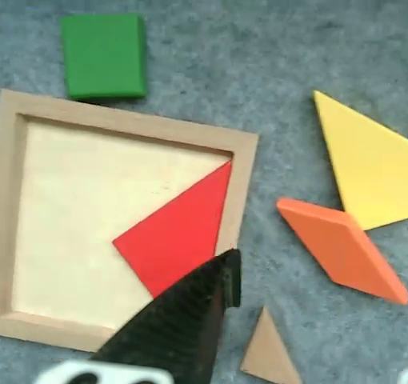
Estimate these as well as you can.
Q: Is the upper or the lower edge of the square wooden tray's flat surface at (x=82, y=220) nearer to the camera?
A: Upper.
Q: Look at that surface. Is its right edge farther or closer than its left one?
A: Closer.
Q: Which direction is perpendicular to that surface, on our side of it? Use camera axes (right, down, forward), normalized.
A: x=-0.21, y=0.15, z=-0.97
